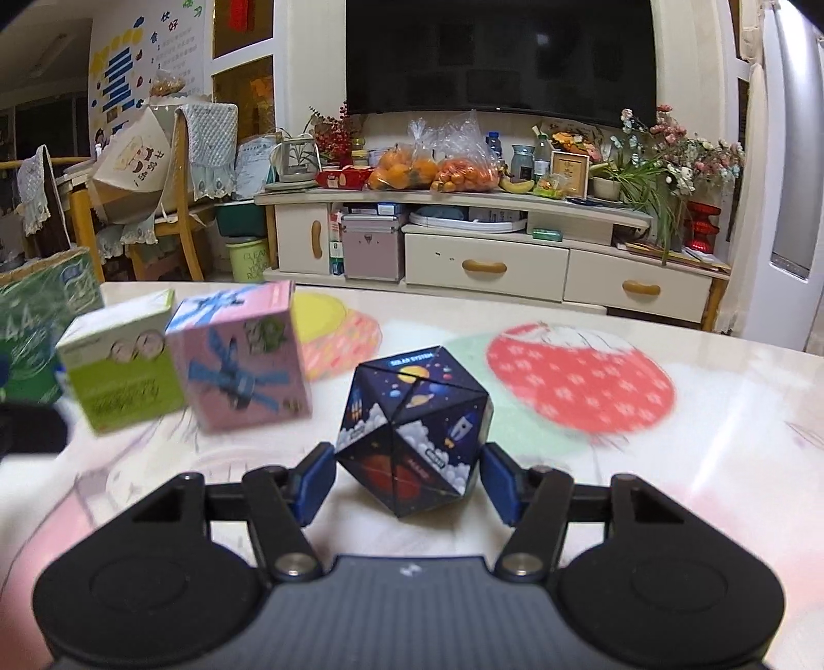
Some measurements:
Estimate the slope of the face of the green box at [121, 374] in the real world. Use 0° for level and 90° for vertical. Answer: 90°
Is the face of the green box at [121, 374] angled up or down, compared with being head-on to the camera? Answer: down
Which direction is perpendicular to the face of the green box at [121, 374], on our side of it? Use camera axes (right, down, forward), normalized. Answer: (0.53, 0.38, -0.76)
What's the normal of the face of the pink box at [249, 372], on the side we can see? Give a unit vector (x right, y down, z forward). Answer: (0.31, 0.48, -0.82)
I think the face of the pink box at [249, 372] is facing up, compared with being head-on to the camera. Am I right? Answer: nope
